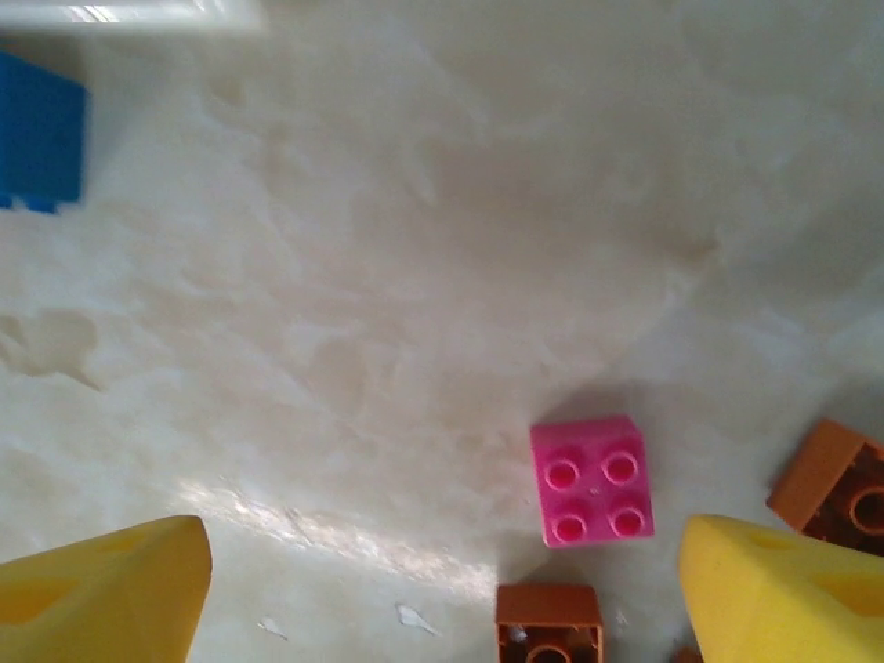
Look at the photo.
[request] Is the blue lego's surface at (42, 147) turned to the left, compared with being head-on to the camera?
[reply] No.
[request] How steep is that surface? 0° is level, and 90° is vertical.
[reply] 89°.
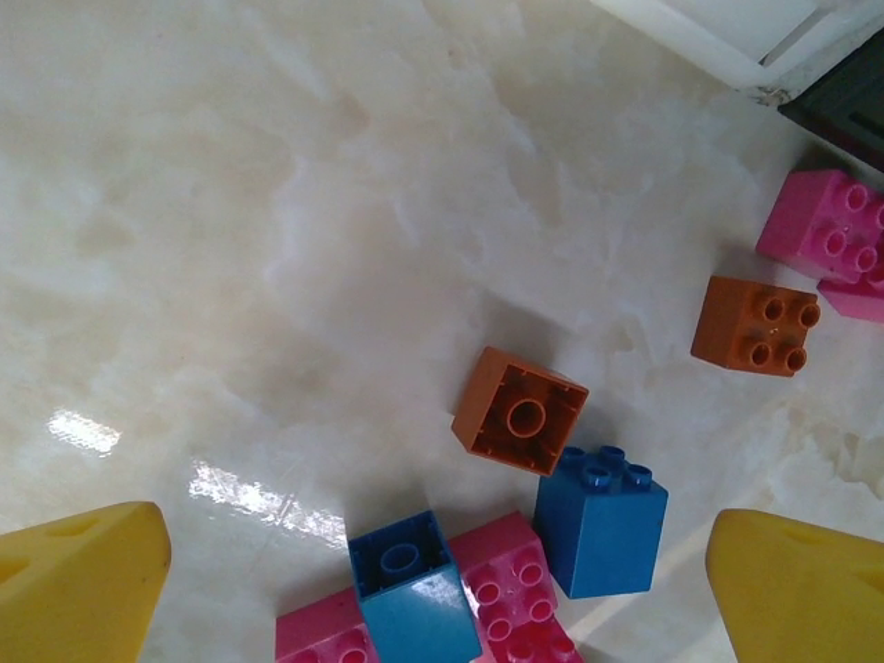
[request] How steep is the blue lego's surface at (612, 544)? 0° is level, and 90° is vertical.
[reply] 1°.
